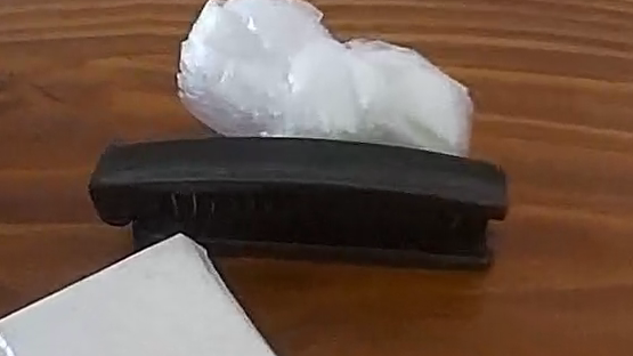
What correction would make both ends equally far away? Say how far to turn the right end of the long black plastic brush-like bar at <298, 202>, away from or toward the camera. Turn it away from the camera by 2°
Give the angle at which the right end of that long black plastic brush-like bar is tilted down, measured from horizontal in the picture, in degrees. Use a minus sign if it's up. 4
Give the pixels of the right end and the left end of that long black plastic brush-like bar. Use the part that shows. <507, 217> and <88, 191>
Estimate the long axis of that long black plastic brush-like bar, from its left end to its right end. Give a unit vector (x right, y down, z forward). (1.00, 0.06, -0.02)
